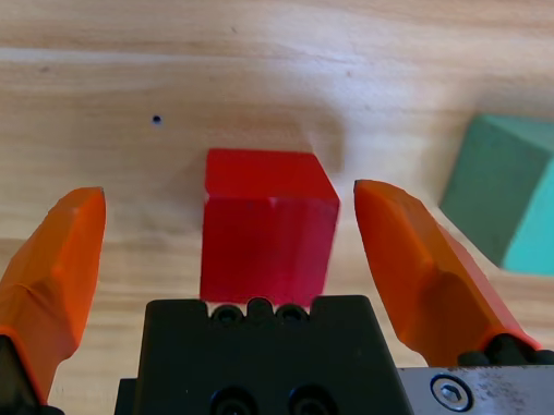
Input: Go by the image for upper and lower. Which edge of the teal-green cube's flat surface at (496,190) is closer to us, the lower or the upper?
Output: The lower edge
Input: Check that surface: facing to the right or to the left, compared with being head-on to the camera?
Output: Left
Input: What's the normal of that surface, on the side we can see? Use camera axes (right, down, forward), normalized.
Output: (-0.97, -0.11, -0.20)
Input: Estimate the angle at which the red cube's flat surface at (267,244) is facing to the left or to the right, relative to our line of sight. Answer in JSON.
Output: {"direction": "right", "degrees": 7}
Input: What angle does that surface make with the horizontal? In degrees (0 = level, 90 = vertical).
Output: 1 degree
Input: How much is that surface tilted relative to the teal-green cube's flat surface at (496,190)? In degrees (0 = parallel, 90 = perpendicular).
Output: 89 degrees
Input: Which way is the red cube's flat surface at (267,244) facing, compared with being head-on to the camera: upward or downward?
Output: Down
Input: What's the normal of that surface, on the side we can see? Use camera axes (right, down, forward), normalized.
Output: (0.12, 0.45, -0.88)
